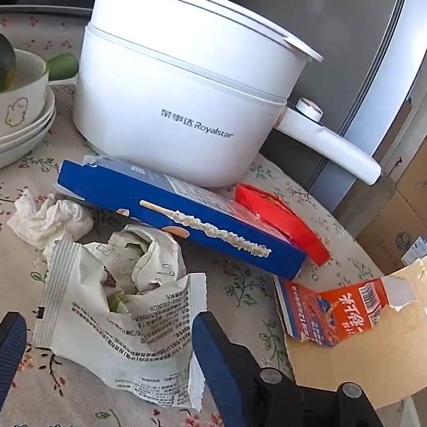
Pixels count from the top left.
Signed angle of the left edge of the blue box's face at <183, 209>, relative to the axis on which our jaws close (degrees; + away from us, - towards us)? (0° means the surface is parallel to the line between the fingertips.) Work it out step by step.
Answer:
Normal (right, down, forward): x=0.31, y=0.15, z=-0.94
Line between the fingertips: x=0.94, y=0.02, z=0.34
Result: 1
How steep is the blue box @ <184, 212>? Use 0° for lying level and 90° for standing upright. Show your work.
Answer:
Ends: right <303, 263>; left <61, 167>
Axis, left to right (right, down, forward): x=0.87, y=0.35, z=0.35
Up: x=0.44, y=-0.70, z=-0.56
Result: 4 degrees
